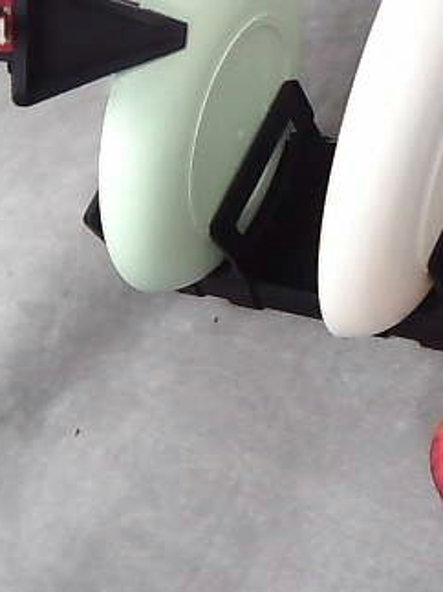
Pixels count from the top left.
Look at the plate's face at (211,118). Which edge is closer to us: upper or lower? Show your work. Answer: Normal (right, down, forward): x=0.84, y=0.34, z=-0.43
Result: upper
